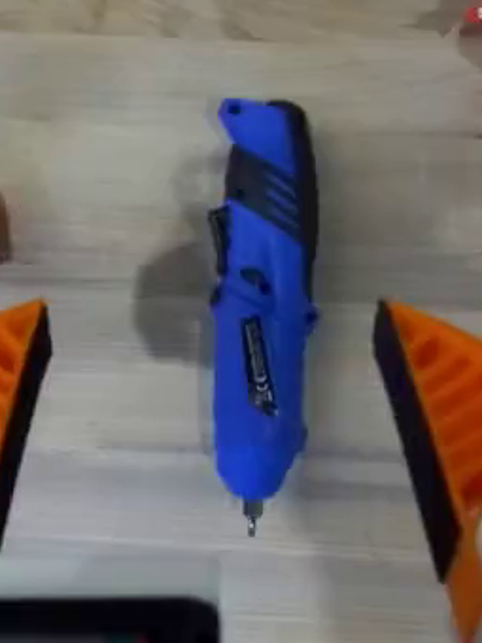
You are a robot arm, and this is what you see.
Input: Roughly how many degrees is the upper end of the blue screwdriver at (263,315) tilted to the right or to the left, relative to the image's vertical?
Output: to the right by 2 degrees
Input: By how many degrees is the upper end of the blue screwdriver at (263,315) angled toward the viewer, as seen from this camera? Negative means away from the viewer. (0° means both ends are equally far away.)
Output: 6
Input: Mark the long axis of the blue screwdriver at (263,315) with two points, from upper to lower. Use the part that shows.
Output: (271,99) and (255,536)
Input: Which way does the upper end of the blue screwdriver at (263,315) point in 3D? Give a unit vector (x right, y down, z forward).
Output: [0.04, -0.99, -0.10]
